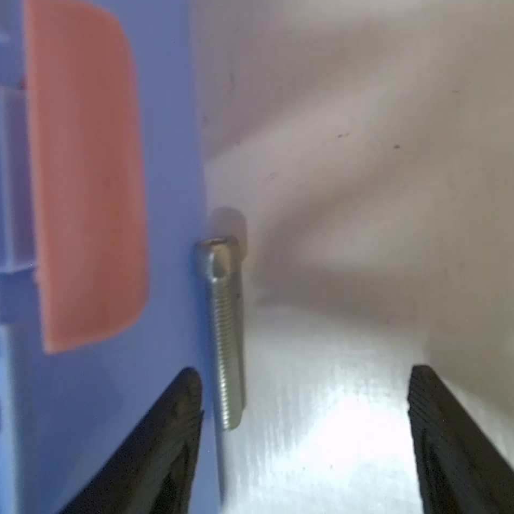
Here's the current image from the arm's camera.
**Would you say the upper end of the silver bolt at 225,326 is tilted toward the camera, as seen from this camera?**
yes

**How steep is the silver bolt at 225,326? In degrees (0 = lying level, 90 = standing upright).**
3°

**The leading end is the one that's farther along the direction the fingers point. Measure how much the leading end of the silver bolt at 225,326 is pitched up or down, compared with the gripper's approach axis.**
67° up

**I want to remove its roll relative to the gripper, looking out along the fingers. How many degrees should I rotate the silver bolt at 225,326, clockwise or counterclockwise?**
turn it 5° clockwise

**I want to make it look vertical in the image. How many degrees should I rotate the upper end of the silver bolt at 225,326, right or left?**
turn it 5° right

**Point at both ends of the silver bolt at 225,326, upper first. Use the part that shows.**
217,237 and 234,428

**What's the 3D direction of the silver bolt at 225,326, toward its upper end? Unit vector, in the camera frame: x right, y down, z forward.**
x=-0.10, y=-0.96, z=-0.25

